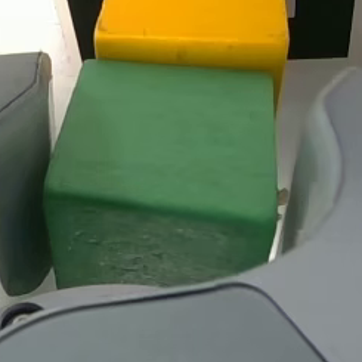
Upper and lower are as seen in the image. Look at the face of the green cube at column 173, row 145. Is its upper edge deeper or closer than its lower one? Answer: Deeper
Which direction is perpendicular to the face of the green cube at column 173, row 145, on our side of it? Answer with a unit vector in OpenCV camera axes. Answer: x=0.01, y=-0.60, z=-0.80
